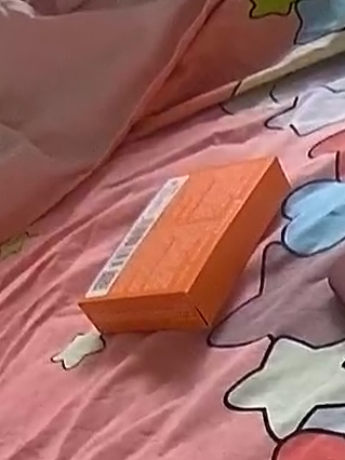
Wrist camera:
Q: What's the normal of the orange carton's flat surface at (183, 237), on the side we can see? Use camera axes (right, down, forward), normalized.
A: (-0.48, -0.75, -0.46)
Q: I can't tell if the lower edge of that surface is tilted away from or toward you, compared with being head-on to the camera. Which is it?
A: Toward me
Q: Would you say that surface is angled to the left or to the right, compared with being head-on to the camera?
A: To the left
